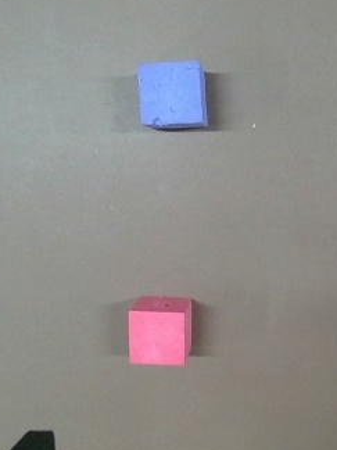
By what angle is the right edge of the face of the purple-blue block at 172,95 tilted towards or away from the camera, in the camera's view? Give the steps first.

Normal (right, down, forward): x=-0.11, y=0.10, z=-0.99
Result: towards the camera by 6°

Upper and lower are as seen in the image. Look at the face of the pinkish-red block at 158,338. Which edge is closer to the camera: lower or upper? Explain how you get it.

Normal (right, down, forward): x=-0.21, y=0.12, z=-0.97
Result: the upper edge

